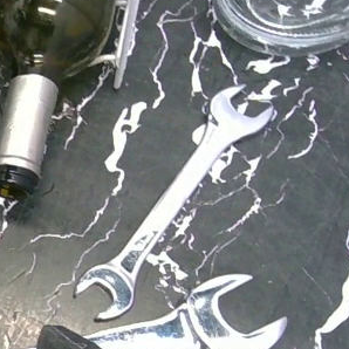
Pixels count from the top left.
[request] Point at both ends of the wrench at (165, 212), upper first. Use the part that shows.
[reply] (254, 92) and (88, 314)
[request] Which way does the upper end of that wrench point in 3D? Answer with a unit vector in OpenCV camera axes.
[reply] [0.49, -0.74, 0.46]
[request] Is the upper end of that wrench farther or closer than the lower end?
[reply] farther
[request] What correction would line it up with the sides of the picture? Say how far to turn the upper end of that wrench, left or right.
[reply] turn it 37° left
